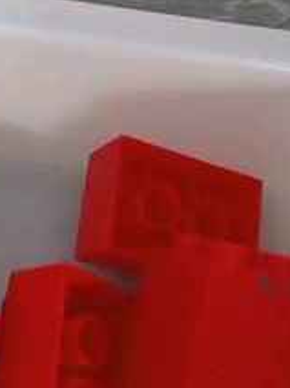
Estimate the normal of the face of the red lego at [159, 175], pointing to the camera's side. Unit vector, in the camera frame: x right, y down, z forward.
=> x=0.38, y=-0.26, z=-0.89
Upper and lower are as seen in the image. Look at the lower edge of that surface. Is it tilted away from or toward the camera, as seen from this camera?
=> toward the camera
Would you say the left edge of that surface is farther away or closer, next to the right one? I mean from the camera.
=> closer
